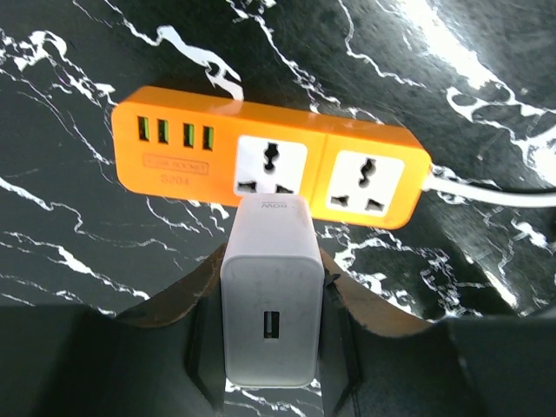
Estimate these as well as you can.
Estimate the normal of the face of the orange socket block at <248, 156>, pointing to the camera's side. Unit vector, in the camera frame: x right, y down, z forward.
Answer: x=-0.02, y=0.52, z=-0.85
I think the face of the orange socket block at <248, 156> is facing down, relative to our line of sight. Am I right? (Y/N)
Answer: Y
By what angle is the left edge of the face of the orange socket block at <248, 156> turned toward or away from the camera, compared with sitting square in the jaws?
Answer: 1° away
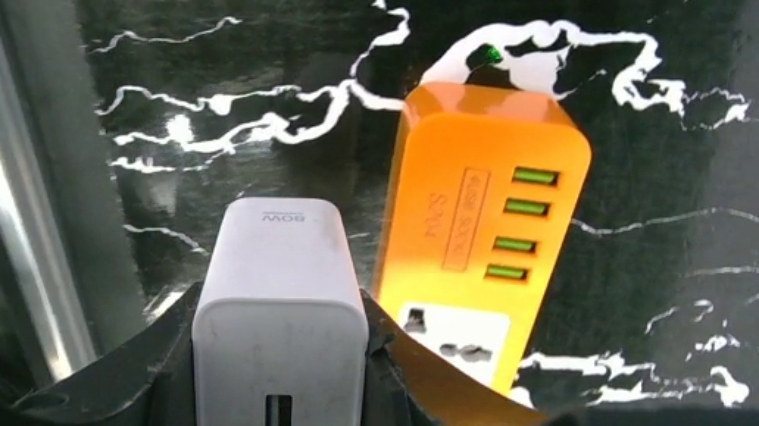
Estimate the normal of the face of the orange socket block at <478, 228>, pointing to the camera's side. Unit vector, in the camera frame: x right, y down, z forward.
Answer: x=0.01, y=0.43, z=-0.90
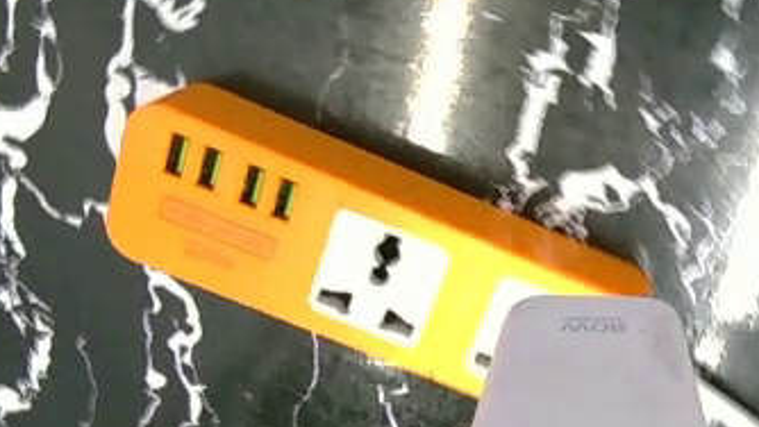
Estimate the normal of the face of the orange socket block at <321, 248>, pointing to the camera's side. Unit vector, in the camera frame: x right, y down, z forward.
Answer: x=-0.25, y=0.29, z=-0.93
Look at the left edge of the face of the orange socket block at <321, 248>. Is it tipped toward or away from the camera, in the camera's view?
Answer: Away
